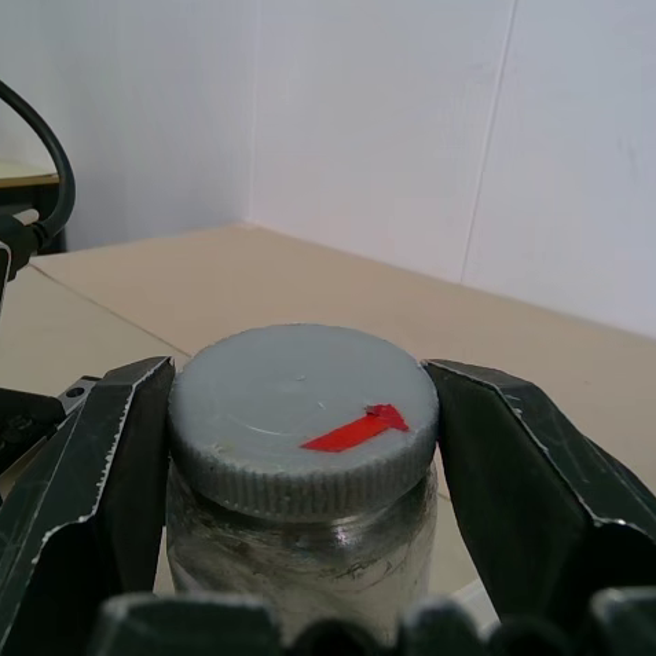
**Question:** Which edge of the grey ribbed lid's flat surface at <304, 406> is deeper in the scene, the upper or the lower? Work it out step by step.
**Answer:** Normal (right, down, forward): x=0.02, y=-0.88, z=-0.47
Result: The upper edge.

